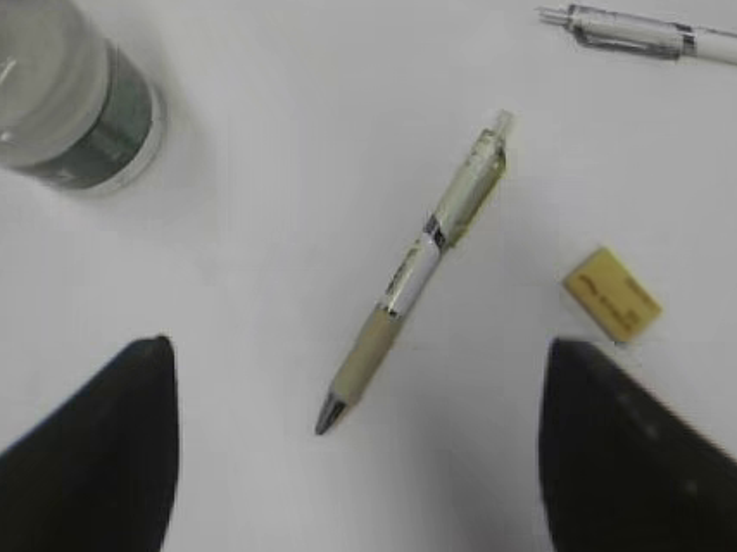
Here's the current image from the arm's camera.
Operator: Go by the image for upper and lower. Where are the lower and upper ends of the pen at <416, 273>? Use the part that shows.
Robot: <317, 434> and <514, 116>
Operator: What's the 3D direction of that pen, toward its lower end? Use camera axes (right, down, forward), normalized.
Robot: [-0.53, 0.84, -0.06]
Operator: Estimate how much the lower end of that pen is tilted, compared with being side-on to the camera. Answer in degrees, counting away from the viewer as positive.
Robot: -6
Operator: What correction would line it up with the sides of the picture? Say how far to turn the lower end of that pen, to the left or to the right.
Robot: Turn it 32 deg right
